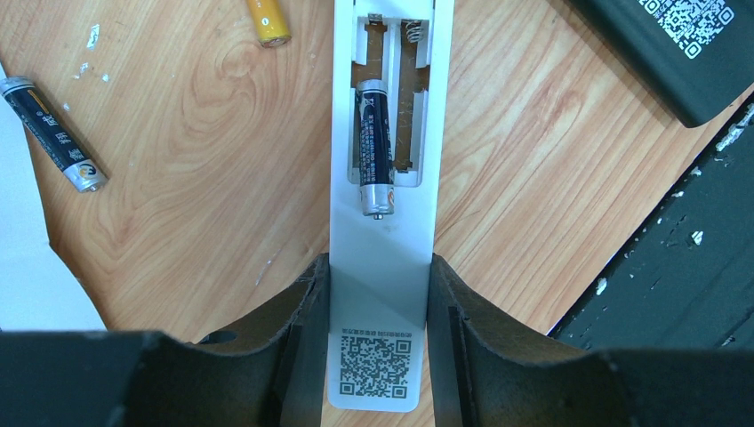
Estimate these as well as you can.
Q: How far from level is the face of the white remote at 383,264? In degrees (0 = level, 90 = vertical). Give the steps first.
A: Normal (right, down, forward): x=0.00, y=0.15, z=-0.99
Up: x=0.02, y=0.22, z=-0.98
Result: 4°
